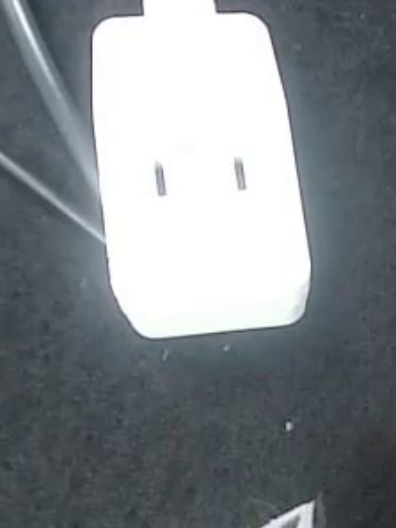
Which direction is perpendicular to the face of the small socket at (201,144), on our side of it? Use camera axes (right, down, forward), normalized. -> (-0.05, -0.35, -0.93)
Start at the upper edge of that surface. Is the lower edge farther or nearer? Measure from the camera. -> Nearer.
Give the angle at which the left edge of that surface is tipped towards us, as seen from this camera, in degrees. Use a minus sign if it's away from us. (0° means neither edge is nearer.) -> -2
